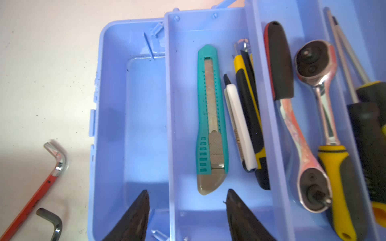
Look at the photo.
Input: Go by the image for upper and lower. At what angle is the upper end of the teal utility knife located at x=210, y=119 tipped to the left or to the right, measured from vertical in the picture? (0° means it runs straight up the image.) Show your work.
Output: Ends: upper x=208, y=44; lower x=213, y=195
Result: 2 degrees left.
